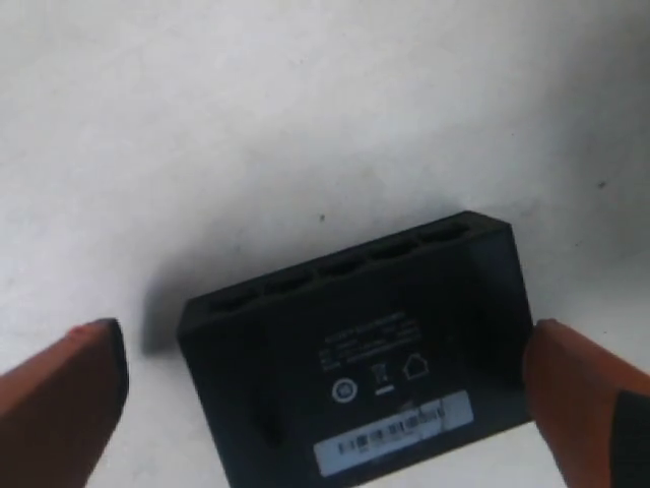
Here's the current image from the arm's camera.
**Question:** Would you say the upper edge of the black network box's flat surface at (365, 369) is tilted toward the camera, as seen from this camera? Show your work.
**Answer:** Normal (right, down, forward): (0.14, 0.19, -0.97)
Result: yes

